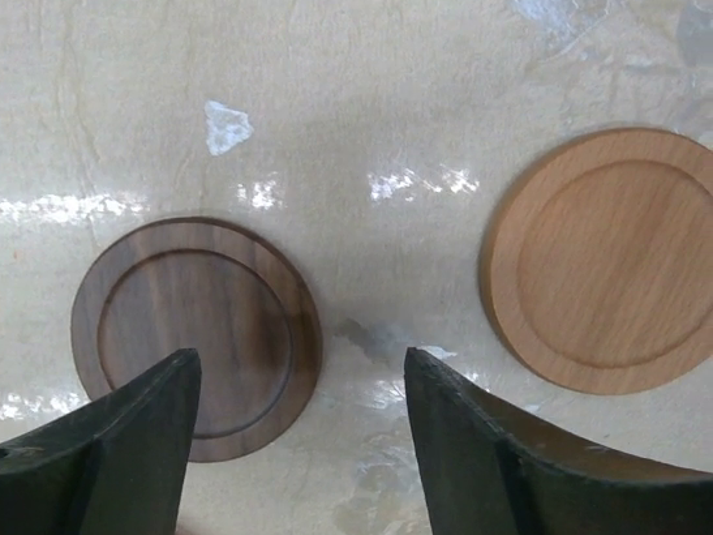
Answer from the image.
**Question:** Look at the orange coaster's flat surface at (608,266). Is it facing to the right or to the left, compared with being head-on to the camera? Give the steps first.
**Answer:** Normal (right, down, forward): x=0.09, y=0.13, z=-0.99
Result: To the right

